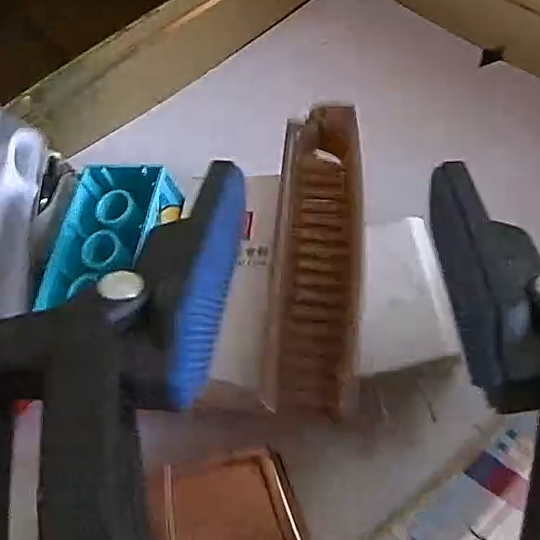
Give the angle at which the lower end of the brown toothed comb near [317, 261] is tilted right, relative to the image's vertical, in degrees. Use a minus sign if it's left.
-3
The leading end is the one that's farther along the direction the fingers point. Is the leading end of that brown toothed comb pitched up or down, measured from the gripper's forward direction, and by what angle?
26 degrees up
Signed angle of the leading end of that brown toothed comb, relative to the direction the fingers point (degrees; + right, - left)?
2
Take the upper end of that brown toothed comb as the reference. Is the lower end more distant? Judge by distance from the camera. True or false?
False
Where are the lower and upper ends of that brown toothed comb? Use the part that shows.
[310, 416] and [324, 104]
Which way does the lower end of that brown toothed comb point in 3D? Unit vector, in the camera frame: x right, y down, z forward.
(-0.09, 0.90, -0.42)
